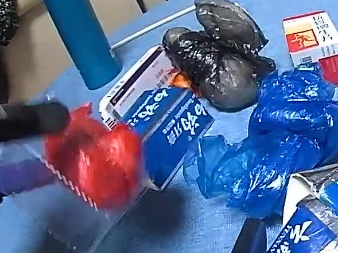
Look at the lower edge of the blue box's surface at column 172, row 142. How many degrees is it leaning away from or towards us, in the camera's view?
7° towards us
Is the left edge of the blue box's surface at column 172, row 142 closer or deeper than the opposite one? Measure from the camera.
closer
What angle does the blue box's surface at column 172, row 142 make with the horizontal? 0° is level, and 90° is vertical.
73°
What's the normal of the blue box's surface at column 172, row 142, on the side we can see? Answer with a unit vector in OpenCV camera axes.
x=0.53, y=-0.13, z=-0.84
